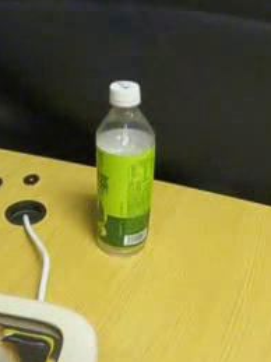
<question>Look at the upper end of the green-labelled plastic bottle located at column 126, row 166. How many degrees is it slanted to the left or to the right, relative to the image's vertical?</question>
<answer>0°</answer>
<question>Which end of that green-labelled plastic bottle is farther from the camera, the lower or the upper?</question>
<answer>The lower end</answer>
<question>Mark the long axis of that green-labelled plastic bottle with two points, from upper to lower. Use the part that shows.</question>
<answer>column 123, row 81 and column 124, row 250</answer>
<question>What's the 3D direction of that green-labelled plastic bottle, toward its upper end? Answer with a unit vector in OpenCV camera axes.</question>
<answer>[0.02, -0.92, -0.38]</answer>
